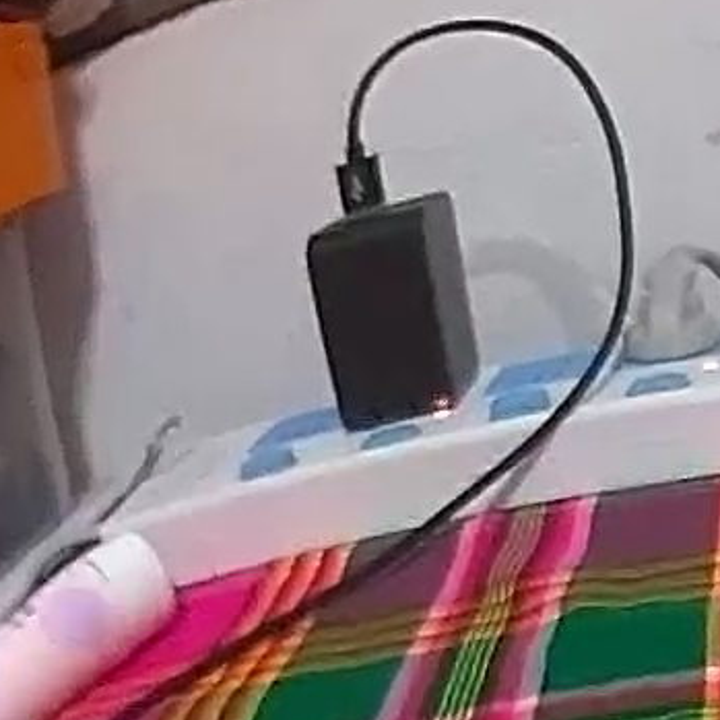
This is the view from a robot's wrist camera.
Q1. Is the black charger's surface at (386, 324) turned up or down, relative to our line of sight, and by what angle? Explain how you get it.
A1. Normal (right, down, forward): (-0.22, 0.27, -0.94)
Result: down by 14°

